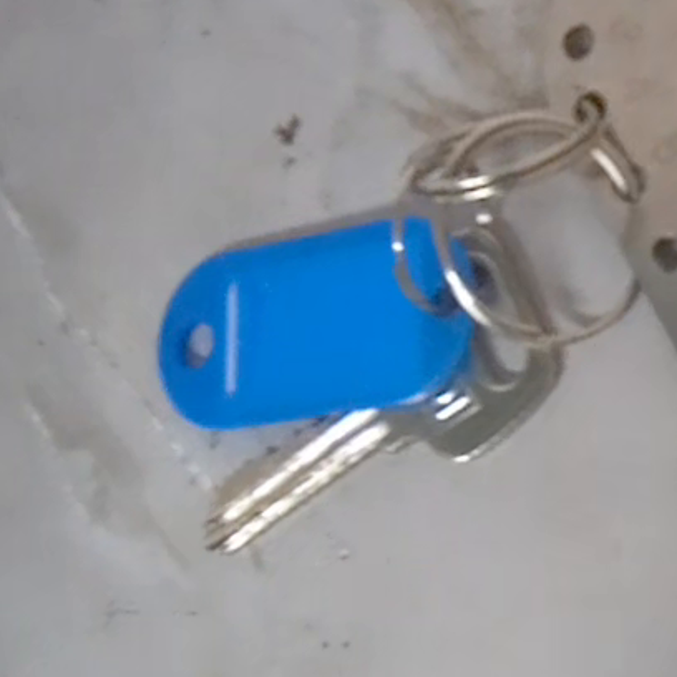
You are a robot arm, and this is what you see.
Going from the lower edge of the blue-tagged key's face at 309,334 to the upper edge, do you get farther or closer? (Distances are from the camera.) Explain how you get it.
Normal (right, down, forward): [-0.66, -0.16, -0.73]
Result: Farther.
